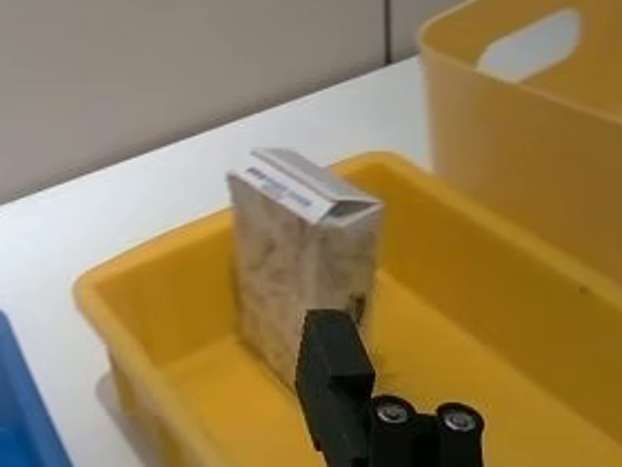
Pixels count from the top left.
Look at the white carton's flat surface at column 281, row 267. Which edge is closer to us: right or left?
Right.
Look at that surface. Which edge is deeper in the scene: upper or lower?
Lower.
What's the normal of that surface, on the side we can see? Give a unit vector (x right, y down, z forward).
(-0.79, 0.33, -0.52)
